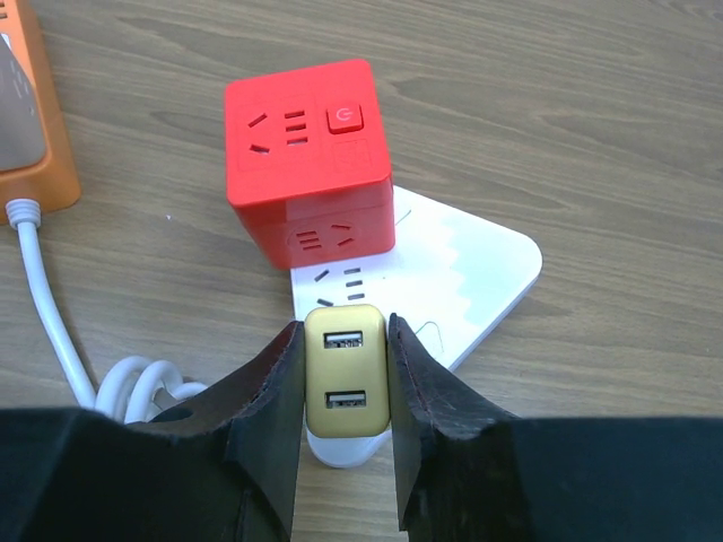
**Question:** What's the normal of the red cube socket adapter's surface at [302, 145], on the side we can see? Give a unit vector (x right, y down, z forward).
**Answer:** [-0.01, -0.32, -0.95]

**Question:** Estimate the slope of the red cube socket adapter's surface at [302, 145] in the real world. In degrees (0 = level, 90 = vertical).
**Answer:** 8 deg

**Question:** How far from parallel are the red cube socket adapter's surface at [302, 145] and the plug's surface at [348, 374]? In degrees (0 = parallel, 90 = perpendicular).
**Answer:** 6 deg

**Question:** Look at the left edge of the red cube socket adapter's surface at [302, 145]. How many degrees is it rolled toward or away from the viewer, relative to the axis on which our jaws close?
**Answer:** 0 deg

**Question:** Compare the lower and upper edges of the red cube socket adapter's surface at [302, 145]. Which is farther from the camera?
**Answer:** upper

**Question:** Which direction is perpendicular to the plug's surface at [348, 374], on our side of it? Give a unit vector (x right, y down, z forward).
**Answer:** [0.05, -0.23, -0.97]

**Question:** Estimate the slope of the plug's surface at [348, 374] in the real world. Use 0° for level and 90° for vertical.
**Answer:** 9 deg

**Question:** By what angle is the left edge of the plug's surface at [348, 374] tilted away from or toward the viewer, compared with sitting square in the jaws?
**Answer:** toward by 3 deg

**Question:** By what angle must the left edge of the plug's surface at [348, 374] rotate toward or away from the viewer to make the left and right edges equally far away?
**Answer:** turn it away from the viewer by 1 deg

